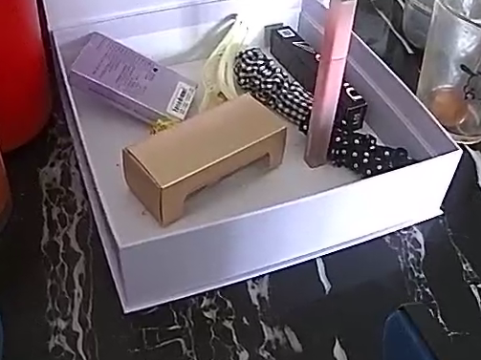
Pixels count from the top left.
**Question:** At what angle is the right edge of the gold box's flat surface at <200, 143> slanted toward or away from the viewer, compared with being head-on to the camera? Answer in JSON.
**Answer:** {"direction": "away", "degrees": 3}

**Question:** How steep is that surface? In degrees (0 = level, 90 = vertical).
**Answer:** 1 deg

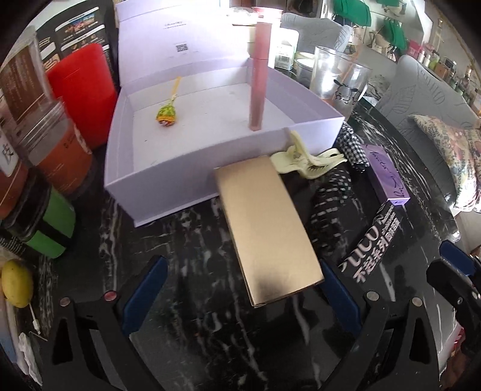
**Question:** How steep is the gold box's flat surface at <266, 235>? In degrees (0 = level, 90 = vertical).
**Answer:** 5 deg

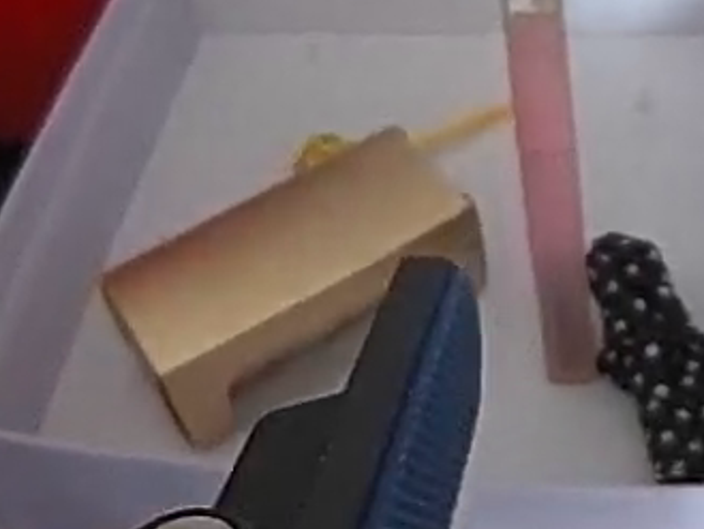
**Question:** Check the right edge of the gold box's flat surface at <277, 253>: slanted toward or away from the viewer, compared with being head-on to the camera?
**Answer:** toward

